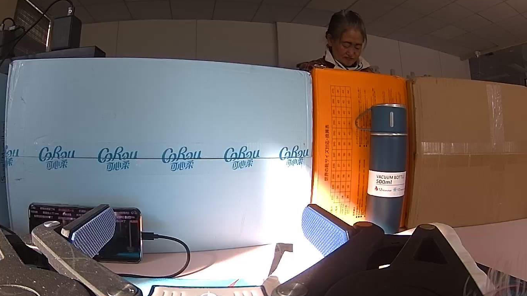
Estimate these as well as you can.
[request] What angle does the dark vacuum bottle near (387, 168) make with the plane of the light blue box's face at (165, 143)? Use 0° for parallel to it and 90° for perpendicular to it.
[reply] 3 degrees.
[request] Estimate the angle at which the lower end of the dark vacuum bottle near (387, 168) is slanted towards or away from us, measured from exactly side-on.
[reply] 7 degrees away.
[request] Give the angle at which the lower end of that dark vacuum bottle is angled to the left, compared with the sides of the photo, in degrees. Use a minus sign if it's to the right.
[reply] 3
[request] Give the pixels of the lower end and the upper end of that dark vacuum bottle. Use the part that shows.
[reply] (380, 232) and (387, 103)
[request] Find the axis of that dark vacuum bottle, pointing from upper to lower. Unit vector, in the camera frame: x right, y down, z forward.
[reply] [-0.01, 1.00, 0.06]
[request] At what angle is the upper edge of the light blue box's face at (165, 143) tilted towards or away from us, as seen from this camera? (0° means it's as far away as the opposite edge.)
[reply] 0 degrees.
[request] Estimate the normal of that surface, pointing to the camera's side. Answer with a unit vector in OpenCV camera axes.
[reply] [0.41, 0.01, -0.91]
